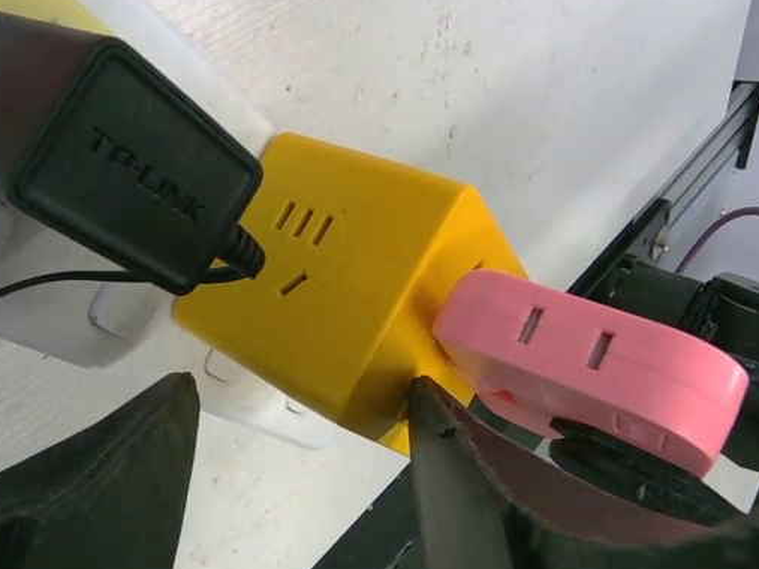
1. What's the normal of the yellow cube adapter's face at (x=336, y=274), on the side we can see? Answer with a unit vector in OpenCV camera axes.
x=-0.38, y=-0.37, z=-0.85
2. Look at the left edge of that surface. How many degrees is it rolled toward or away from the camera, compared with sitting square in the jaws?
27 deg away
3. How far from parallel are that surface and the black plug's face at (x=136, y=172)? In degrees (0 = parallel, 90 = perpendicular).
79 deg
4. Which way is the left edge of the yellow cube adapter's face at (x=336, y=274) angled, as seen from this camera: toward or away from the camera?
away
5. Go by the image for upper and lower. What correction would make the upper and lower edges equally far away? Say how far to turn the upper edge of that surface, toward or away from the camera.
turn it 25 deg toward the camera
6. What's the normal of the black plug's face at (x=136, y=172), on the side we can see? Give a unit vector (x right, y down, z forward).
x=0.68, y=0.32, z=-0.66
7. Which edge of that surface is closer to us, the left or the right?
left
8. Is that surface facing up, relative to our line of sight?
no
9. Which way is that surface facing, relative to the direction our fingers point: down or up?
up
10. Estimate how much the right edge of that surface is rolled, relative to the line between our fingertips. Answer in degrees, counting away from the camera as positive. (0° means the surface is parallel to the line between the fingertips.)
39
